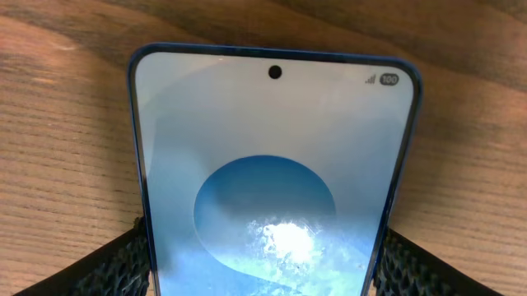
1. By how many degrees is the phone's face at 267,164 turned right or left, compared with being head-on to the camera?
0°
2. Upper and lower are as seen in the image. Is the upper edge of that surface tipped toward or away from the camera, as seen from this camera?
Toward the camera
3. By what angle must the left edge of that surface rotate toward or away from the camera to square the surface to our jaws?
Turn it 1° toward the camera
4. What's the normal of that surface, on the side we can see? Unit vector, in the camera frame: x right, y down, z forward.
x=-0.02, y=0.34, z=-0.94
